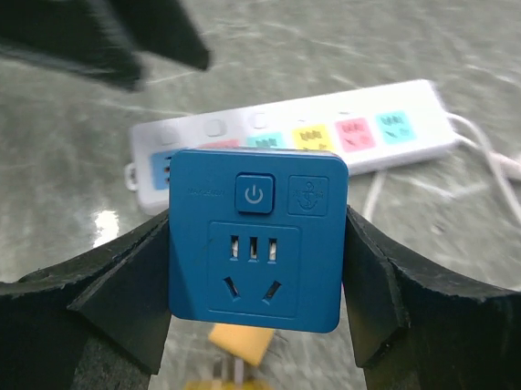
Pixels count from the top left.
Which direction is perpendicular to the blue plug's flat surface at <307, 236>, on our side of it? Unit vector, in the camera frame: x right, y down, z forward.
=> [-0.11, 0.13, -0.99]
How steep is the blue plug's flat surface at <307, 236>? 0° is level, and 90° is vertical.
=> 29°
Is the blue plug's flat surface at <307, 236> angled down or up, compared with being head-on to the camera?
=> down
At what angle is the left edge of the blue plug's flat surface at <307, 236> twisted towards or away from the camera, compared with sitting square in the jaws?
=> away from the camera by 3°
